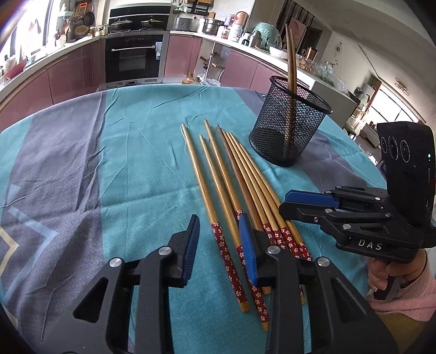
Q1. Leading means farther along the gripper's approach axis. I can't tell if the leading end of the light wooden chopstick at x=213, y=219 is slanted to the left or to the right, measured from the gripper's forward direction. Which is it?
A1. left

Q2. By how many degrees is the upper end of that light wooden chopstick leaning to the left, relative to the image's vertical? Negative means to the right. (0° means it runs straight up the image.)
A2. 19

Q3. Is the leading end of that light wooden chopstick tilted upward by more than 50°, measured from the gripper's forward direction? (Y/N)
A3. N

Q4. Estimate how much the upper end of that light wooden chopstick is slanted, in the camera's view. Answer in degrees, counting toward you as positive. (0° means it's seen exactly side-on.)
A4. -31

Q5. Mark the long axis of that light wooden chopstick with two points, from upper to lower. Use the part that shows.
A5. x=184, y=124 and x=246, y=311

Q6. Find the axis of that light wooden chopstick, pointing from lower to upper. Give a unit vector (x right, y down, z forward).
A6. [-0.30, -0.77, 0.57]

